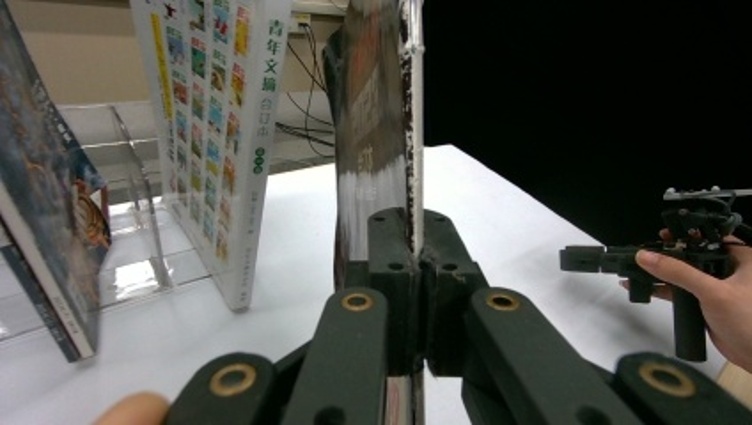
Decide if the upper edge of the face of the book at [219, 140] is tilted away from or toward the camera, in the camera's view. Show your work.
Normal (right, down, forward): [-0.71, 0.18, -0.68]
Result: Toward the camera
